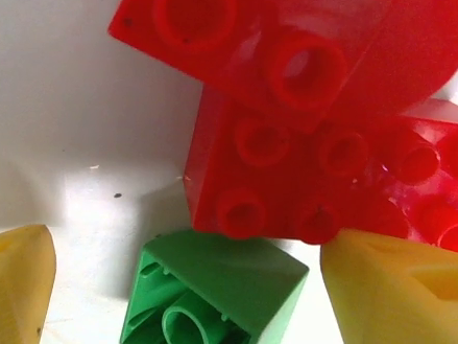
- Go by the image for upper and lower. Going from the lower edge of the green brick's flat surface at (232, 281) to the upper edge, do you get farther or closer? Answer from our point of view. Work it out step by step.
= Normal (right, down, forward): (0.25, -0.85, -0.47)
Result: farther
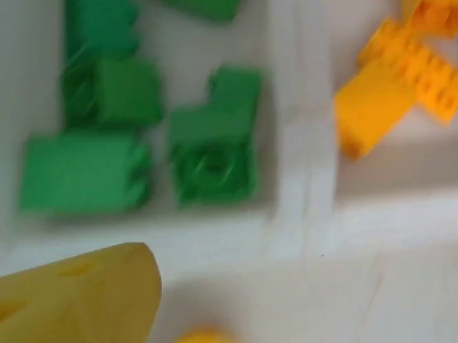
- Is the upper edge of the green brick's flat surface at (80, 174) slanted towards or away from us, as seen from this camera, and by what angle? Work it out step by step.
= Normal (right, down, forward): (-0.05, -0.06, -1.00)
Result: 4° away
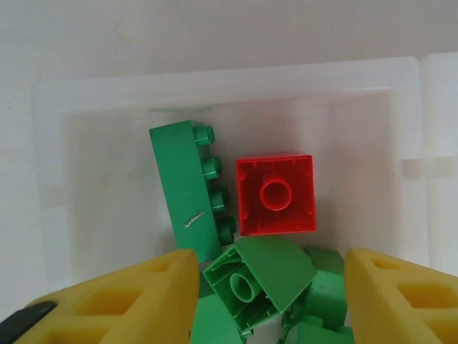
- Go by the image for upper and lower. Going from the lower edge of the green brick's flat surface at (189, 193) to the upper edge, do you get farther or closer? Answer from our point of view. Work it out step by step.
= Normal (right, down, forward): (-0.04, 0.11, -0.99)
Result: closer
